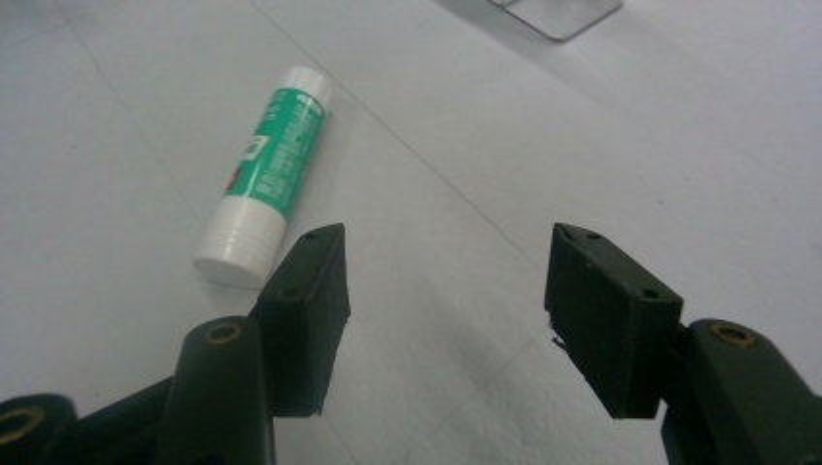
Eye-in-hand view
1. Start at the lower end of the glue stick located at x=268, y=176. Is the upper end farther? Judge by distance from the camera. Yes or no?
Yes
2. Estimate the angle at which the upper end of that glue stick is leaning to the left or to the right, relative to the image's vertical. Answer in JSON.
{"direction": "right", "degrees": 22}
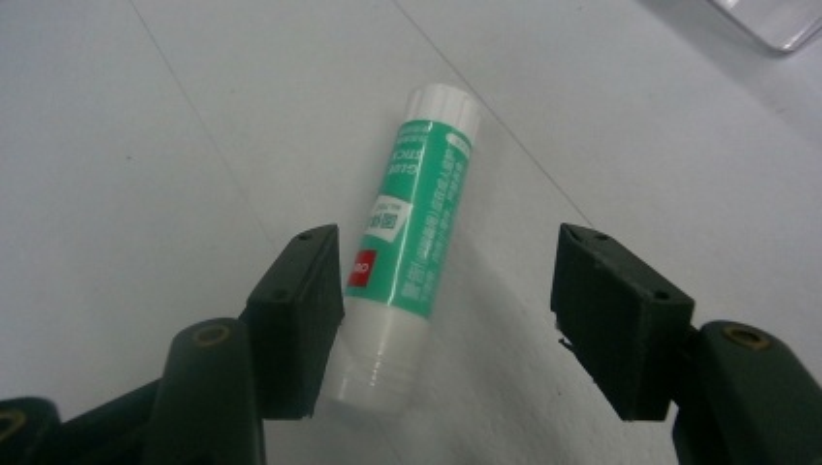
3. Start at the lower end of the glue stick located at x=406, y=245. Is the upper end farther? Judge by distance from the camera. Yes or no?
Yes
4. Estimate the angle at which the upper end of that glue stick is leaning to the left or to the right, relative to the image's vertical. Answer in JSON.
{"direction": "right", "degrees": 14}
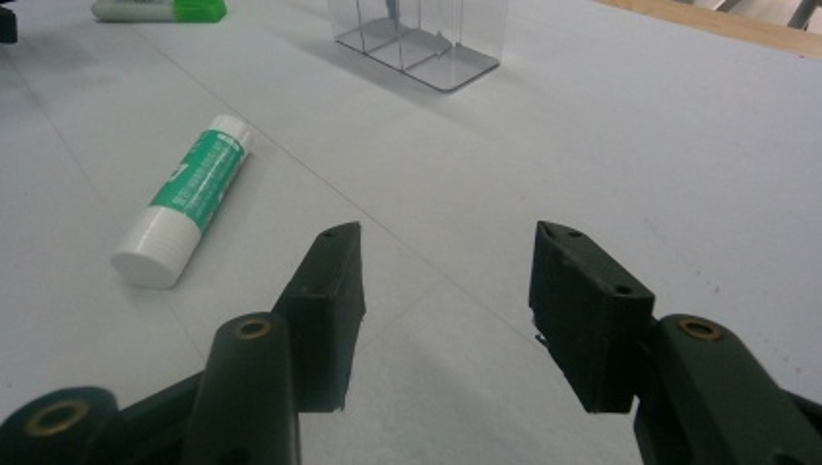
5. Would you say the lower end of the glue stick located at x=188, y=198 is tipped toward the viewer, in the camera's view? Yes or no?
Yes
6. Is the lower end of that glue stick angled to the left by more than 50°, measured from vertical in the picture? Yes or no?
No
